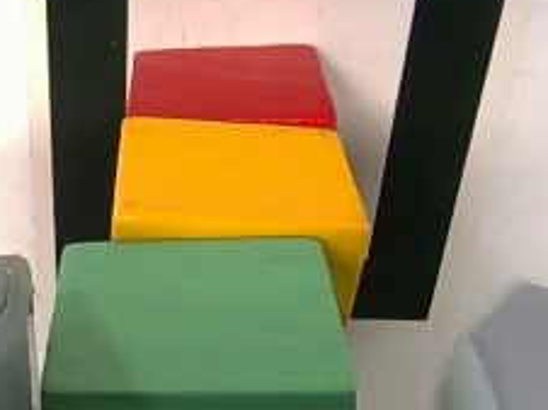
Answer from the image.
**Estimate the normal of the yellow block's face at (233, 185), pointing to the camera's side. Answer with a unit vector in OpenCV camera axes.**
[0.11, -0.86, -0.49]

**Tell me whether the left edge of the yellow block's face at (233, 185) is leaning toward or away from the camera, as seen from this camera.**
Toward

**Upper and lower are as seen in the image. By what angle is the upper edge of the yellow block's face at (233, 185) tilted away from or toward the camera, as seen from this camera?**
61° away

